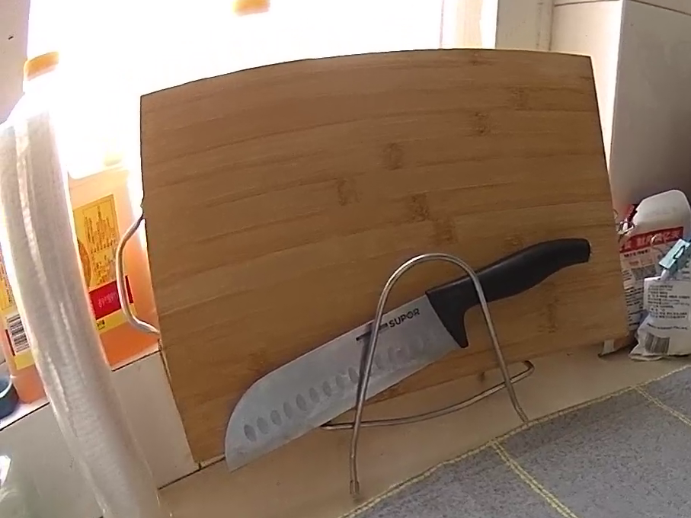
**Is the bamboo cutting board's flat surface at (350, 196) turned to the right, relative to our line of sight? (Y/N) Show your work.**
Normal (right, down, forward): x=0.17, y=-0.13, z=-0.98
Result: Y

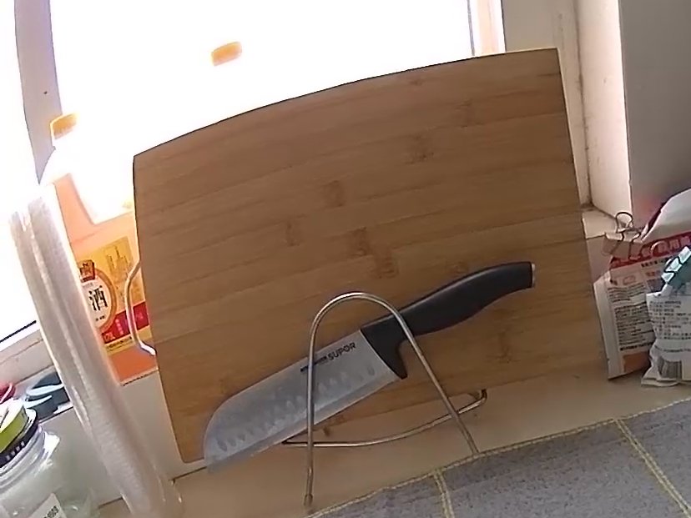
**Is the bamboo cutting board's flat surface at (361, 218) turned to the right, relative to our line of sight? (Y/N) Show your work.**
Normal (right, down, forward): x=-0.19, y=-0.07, z=-0.98
Result: N

